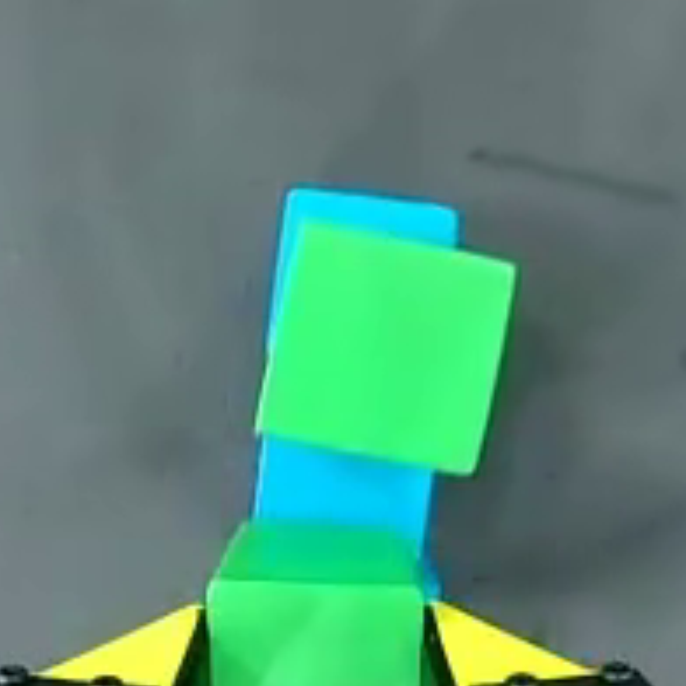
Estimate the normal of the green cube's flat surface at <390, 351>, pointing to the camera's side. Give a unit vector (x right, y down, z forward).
x=0.02, y=0.02, z=-1.00
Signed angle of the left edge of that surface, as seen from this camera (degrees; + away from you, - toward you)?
-5
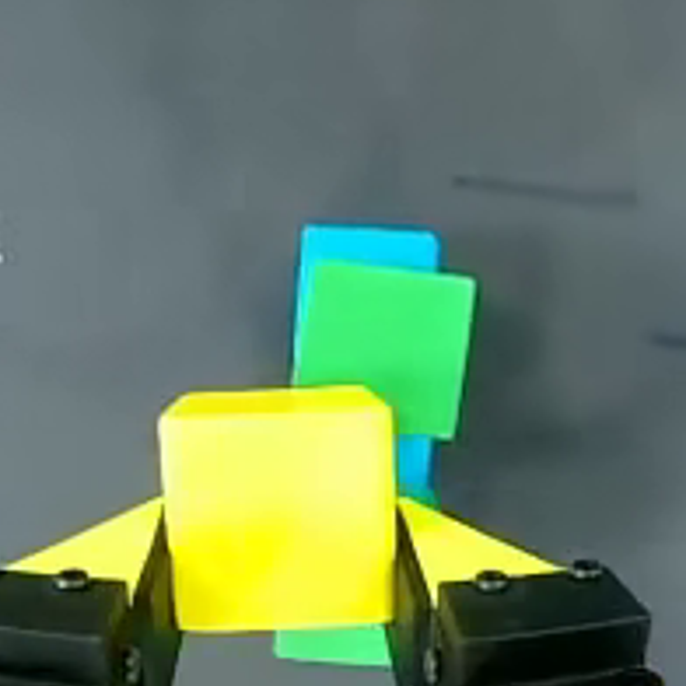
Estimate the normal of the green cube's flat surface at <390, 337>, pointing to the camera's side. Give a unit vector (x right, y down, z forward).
x=-0.02, y=0.04, z=-1.00
